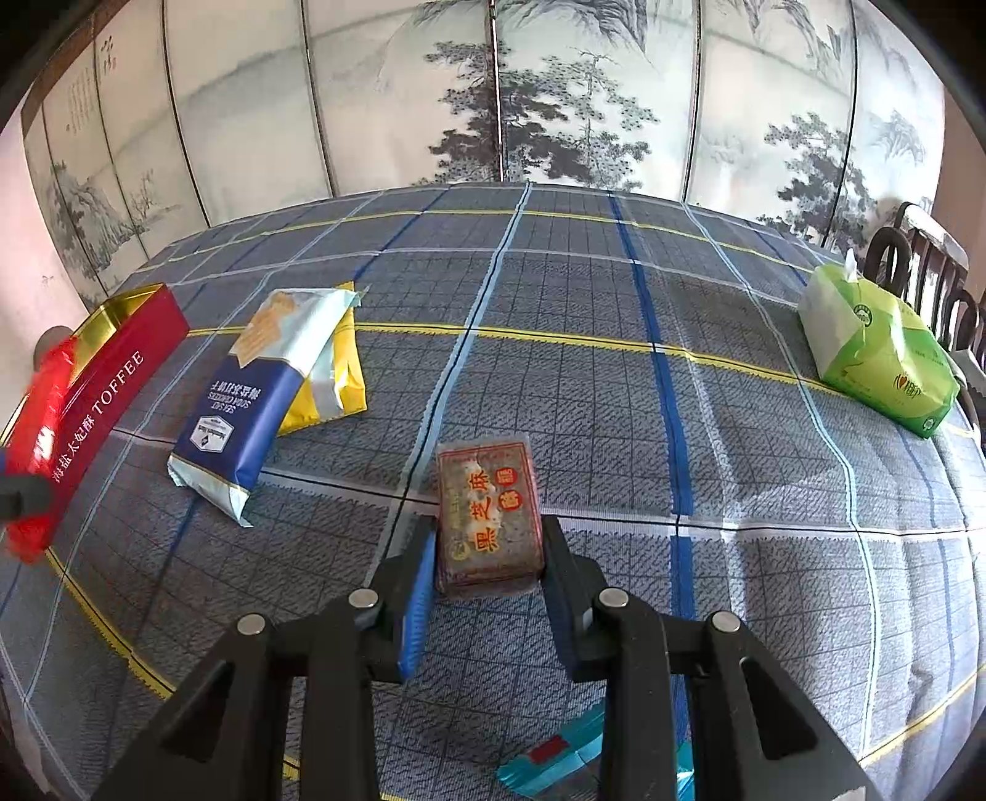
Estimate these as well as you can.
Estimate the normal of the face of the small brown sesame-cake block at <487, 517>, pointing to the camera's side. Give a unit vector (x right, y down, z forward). (-0.03, -0.67, -0.74)
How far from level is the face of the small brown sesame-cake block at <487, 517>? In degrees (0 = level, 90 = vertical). 2°.
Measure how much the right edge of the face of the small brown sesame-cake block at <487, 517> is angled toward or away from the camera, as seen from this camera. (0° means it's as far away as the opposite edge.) Toward the camera by 3°.
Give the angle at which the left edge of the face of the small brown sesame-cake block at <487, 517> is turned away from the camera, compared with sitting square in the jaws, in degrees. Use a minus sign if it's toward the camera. 3
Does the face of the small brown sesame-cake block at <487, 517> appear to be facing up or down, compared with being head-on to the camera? Up.
